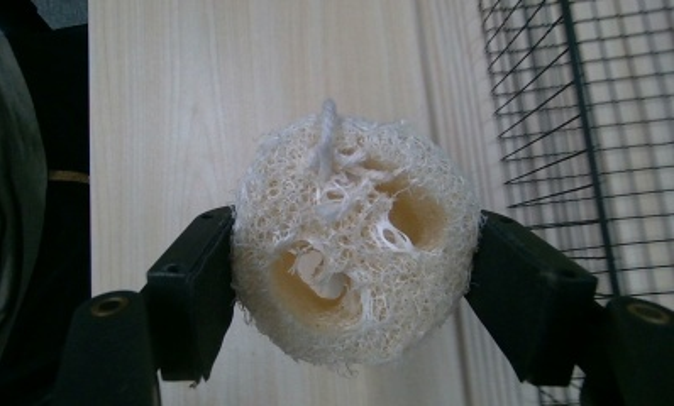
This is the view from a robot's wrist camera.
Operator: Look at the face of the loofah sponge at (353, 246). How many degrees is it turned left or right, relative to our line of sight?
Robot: 7 degrees right
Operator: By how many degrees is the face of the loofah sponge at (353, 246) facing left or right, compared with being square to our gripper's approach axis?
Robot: 1 degree right
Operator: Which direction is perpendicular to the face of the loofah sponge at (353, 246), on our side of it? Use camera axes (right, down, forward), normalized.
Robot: [0.08, -0.07, -0.99]
